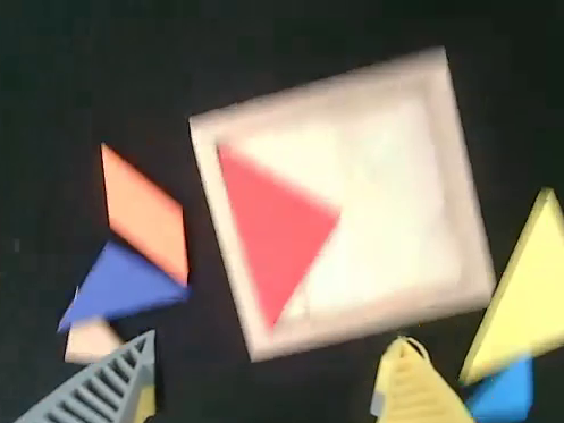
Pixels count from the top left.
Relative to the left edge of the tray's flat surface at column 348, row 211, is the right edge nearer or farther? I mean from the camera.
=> Farther
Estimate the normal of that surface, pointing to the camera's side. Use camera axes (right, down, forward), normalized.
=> (0.16, 0.02, -0.99)
